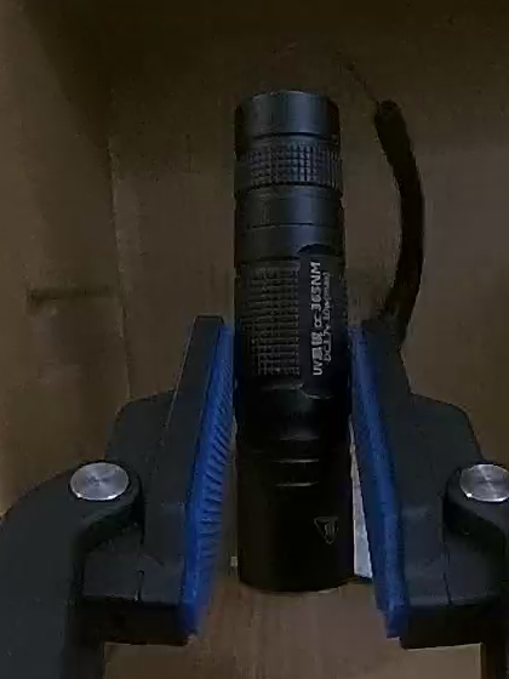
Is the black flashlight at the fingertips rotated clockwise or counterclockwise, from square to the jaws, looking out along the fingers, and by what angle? 1 degree counterclockwise
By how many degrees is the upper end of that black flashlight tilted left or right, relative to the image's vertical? 1 degree left
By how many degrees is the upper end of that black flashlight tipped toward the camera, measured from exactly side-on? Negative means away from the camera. -3
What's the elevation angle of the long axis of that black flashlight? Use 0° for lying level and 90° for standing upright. 11 degrees
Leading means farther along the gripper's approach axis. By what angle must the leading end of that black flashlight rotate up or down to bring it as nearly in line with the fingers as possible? turn it 57 degrees down
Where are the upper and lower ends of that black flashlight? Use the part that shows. (287, 91) and (297, 592)
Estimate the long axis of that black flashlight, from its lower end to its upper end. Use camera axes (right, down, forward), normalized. [-0.01, -1.00, 0.05]
